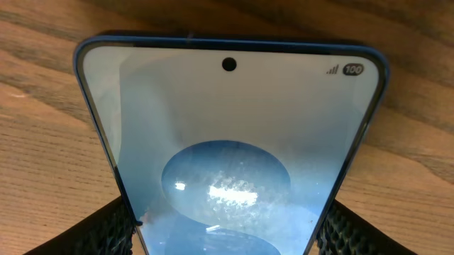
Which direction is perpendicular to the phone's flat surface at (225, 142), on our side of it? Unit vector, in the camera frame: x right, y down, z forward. x=-0.05, y=0.46, z=-0.89
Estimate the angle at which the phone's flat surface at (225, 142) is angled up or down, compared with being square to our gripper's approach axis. down by 1 degree
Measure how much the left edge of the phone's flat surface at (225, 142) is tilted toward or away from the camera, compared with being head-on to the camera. away from the camera by 4 degrees
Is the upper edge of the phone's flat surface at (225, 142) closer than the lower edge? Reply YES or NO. YES
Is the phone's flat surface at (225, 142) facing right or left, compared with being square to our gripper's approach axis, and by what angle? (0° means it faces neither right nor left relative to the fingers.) left by 2 degrees
